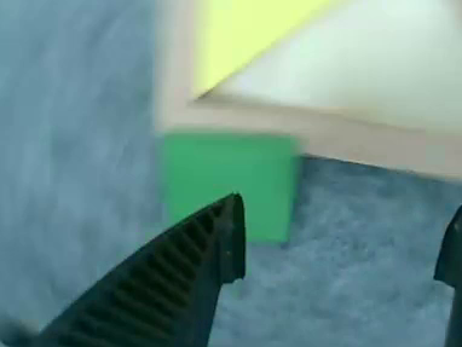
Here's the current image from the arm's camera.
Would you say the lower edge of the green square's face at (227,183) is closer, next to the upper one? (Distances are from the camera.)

Nope

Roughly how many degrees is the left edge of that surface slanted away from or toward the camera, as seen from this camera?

Away from the camera by 6 deg

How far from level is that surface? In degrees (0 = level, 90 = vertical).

3 deg

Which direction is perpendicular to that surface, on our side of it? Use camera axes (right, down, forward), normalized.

(-0.09, 0.38, -0.92)

